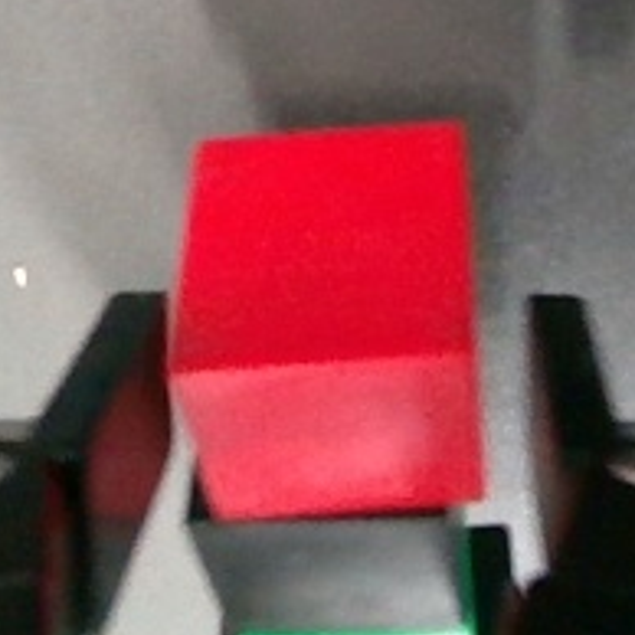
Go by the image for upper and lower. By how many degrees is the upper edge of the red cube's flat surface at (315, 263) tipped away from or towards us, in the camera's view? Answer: 38° away
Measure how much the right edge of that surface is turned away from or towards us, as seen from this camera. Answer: 6° towards
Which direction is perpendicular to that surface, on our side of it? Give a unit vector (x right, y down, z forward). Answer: [-0.08, -0.59, -0.81]
